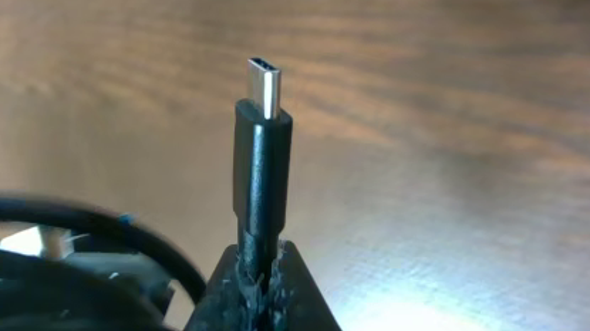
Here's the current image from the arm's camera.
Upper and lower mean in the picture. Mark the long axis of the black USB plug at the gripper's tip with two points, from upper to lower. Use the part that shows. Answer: (x=268, y=59) and (x=256, y=287)
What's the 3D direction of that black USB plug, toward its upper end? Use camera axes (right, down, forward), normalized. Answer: [0.06, -0.99, -0.12]
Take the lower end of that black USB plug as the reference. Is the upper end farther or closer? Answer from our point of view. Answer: Closer
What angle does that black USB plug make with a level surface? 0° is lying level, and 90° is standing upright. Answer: 6 deg
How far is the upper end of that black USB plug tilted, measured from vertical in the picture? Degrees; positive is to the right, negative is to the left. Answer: 3
